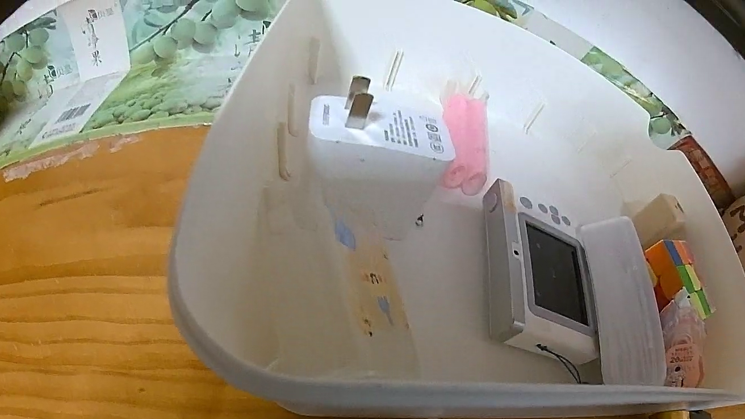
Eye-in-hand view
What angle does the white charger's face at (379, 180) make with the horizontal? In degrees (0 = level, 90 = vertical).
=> 88 degrees.
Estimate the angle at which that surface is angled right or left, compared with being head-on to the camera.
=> 6 degrees right.
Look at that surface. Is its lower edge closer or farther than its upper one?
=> Farther.
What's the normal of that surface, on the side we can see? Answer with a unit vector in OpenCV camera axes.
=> (0.06, 0.75, -0.66)
